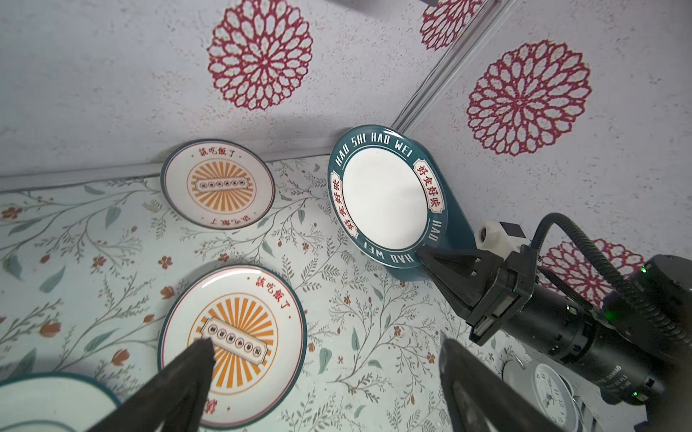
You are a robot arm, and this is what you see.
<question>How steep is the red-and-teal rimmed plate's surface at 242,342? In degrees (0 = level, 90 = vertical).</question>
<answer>1°</answer>
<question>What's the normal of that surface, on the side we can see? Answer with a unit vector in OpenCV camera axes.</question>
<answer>[0.47, -0.51, -0.72]</answer>
